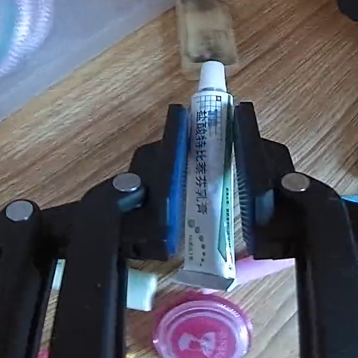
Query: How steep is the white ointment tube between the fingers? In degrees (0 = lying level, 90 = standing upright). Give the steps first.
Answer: Ends: upper (214, 60); lower (205, 290)
Axis, lower to upper (right, down, forward): x=0.08, y=-0.94, z=0.33
Up: x=-0.05, y=-0.15, z=-0.99
Result: 11 degrees
